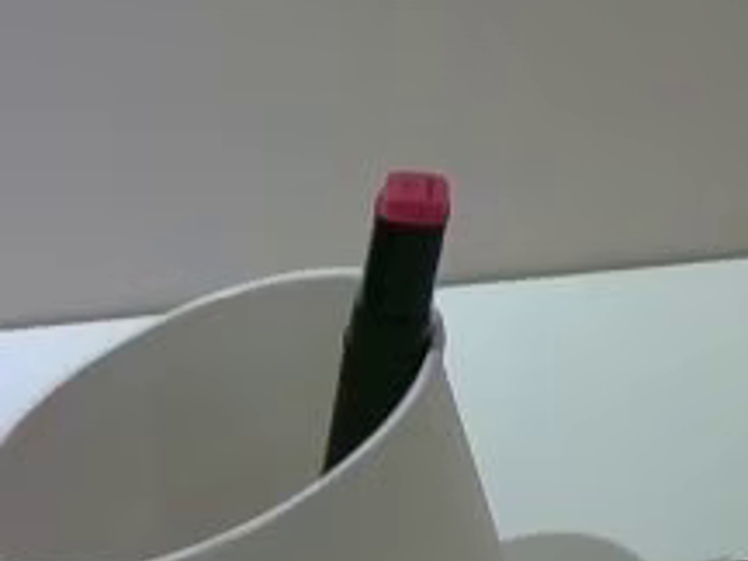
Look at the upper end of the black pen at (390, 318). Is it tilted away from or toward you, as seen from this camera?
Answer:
toward
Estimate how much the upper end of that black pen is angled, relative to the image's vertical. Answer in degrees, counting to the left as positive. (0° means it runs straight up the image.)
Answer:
-16
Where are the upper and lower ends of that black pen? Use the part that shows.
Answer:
(430, 173) and (348, 471)
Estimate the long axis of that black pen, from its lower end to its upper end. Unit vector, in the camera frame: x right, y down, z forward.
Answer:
[0.18, -0.86, -0.48]
